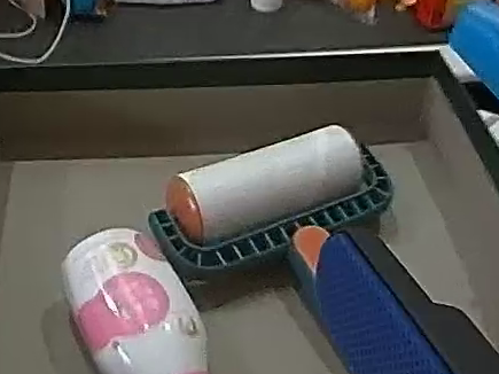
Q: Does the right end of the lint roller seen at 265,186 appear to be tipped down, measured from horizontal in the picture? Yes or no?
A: No
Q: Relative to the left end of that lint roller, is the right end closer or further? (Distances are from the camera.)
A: Further
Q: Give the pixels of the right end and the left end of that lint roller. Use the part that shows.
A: 361,153 and 168,216
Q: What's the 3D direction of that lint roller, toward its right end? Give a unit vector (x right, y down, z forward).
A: (0.87, -0.26, 0.41)
